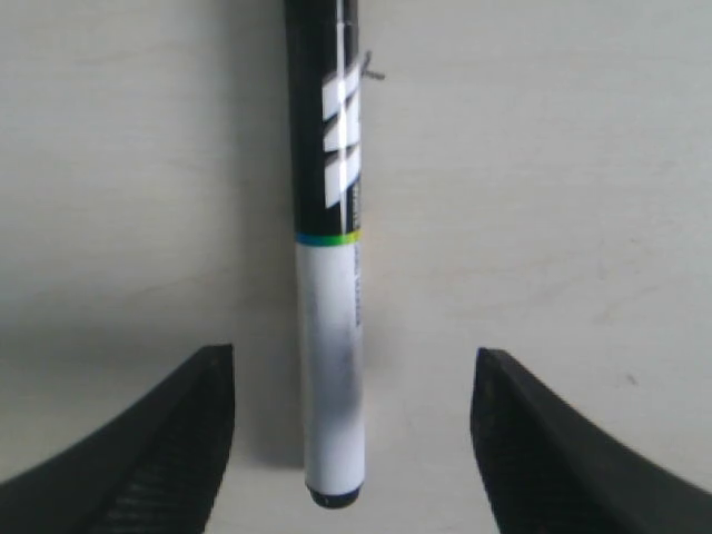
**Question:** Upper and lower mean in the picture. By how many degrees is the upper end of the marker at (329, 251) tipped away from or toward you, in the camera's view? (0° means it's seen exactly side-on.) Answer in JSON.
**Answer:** {"direction": "toward", "degrees": 23}

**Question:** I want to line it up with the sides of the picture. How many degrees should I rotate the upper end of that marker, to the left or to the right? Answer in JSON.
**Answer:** {"turn": "right", "degrees": 2}

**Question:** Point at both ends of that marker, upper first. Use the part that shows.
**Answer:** (321, 0) and (336, 508)

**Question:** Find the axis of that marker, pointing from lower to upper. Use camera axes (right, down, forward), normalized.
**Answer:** [-0.01, -0.94, -0.35]

